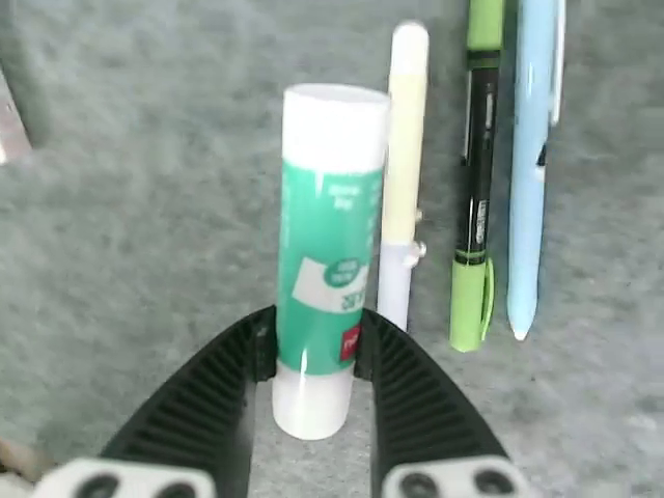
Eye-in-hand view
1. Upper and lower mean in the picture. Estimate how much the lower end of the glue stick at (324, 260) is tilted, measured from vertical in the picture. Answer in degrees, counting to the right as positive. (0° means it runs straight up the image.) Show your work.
Ends: lower (305, 439); upper (342, 85)
Result: -6
